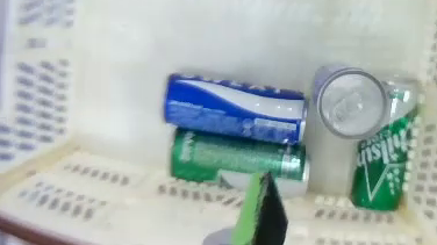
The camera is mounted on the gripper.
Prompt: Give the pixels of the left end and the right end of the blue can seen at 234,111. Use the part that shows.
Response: 164,97 and 304,124

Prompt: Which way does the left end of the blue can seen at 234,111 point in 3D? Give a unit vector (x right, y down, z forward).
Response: [-0.97, -0.18, 0.16]

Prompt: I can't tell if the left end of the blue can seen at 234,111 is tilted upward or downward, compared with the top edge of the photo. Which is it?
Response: up

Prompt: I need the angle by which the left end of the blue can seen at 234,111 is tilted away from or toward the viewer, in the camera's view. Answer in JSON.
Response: {"direction": "away", "degrees": 7}

